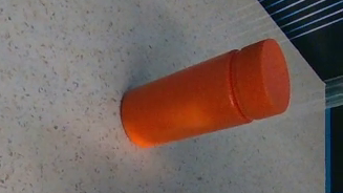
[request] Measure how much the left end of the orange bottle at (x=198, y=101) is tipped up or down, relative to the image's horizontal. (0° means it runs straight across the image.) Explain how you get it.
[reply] Ends: left (x=123, y=126); right (x=288, y=71)
Result: down by 18°
